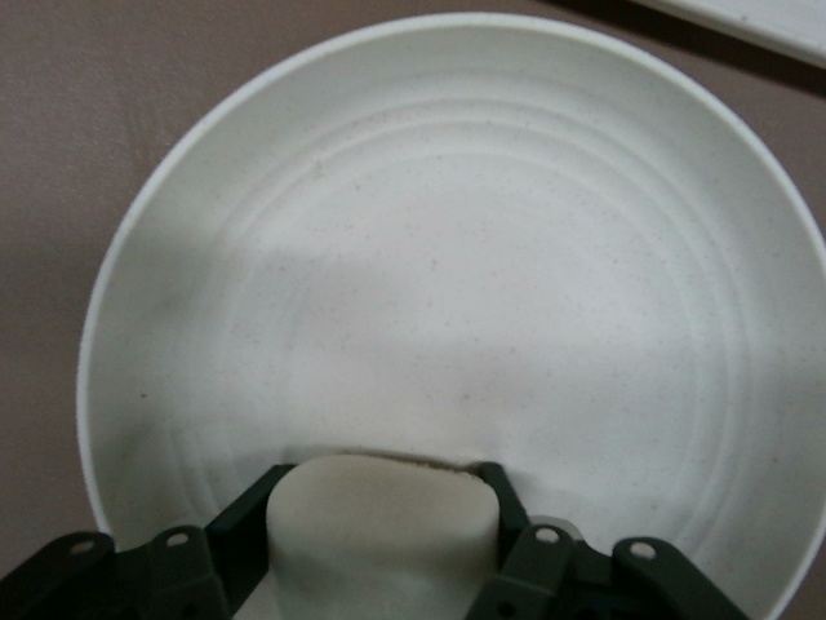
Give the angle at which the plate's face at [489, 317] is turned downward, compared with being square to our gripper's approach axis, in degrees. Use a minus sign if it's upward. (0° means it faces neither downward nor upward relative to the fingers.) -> 2
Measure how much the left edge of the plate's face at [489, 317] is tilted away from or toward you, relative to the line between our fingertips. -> toward by 3°
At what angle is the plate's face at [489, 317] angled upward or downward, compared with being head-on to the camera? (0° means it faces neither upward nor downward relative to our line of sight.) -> down by 7°
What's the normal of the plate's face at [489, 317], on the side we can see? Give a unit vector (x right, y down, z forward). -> x=0.04, y=0.11, z=-0.99
